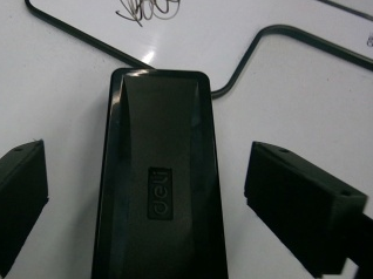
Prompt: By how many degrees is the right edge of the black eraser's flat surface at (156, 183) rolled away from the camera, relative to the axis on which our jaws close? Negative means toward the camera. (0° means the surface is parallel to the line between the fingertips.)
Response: 1

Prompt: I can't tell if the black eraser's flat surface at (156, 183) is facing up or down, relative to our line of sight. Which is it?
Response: up

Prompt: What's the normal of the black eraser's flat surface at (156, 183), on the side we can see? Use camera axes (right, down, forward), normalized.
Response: (0.23, -0.41, -0.88)

